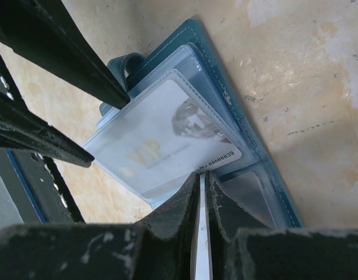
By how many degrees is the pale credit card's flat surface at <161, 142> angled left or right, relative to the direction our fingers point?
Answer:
Left by 15°.
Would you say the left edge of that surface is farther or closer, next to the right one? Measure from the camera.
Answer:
Farther.
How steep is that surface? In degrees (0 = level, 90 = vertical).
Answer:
25°.
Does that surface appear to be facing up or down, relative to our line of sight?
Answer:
Down.
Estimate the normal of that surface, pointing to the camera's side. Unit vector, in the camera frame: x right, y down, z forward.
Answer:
[-0.33, 0.59, -0.74]
